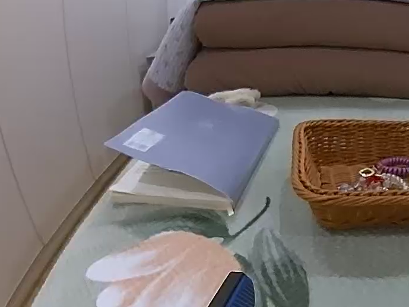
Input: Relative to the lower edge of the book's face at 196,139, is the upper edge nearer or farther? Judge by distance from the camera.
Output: Farther
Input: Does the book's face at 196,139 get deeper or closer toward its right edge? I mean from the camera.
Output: Deeper
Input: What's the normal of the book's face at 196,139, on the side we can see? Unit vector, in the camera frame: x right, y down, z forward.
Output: [0.17, -0.86, -0.49]
